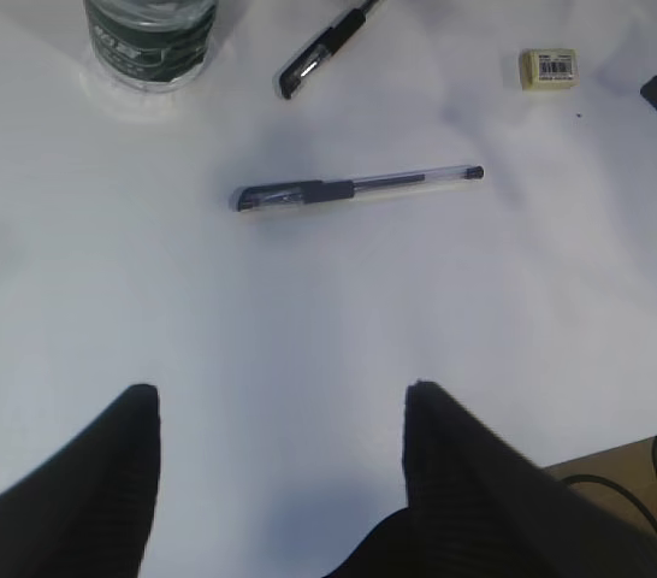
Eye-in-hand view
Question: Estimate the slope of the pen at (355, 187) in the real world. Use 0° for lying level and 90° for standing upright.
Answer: 4°

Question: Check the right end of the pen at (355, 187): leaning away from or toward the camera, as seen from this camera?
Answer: Away from the camera

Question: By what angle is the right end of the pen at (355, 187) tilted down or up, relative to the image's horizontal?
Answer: Up by 7°

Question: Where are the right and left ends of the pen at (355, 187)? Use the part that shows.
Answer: (483, 171) and (236, 201)

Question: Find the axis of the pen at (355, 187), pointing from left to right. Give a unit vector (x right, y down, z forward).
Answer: (0.92, -0.16, 0.36)

